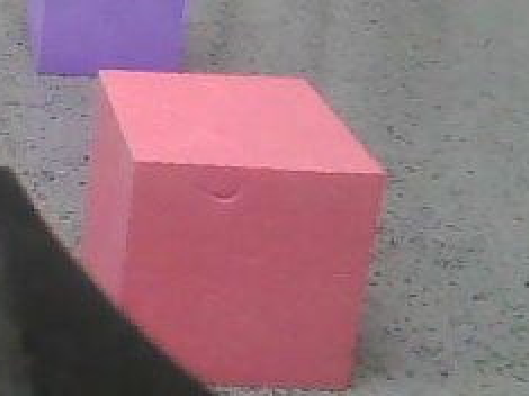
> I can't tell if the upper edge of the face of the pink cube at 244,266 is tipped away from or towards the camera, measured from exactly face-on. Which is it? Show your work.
Normal (right, down, forward): (0.24, 0.47, -0.85)
Result: Towards
